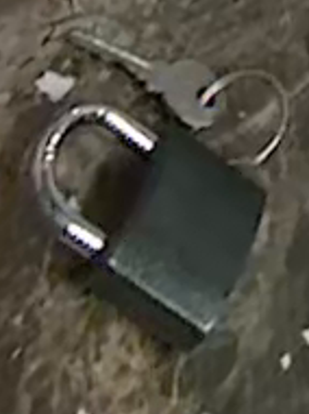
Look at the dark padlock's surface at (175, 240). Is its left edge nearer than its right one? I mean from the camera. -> Yes
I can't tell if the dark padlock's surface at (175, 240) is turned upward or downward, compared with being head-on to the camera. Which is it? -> Up
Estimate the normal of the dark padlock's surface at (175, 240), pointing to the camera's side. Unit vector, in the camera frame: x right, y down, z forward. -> x=0.53, y=-0.31, z=-0.78
